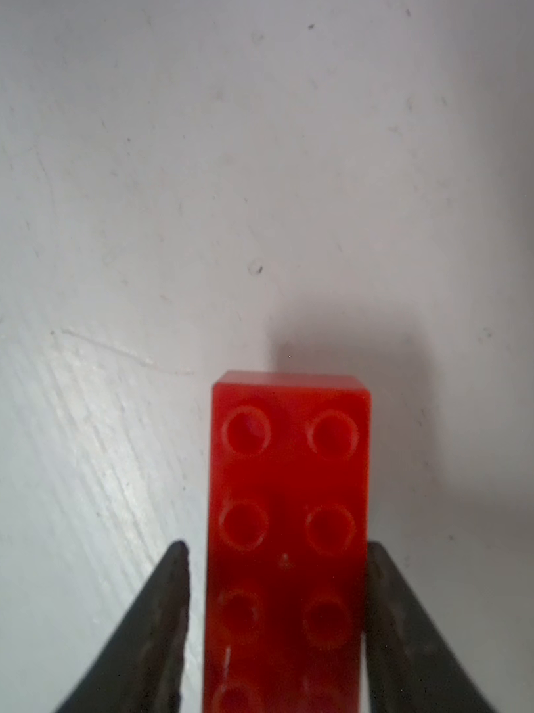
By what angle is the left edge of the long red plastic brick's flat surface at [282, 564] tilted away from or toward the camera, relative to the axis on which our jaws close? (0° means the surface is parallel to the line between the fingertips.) toward by 1°
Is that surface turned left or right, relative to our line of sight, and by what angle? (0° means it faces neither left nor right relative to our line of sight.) right by 3°
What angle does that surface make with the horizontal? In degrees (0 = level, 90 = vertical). 4°
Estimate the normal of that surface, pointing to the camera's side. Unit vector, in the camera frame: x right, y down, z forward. x=0.02, y=0.06, z=-1.00
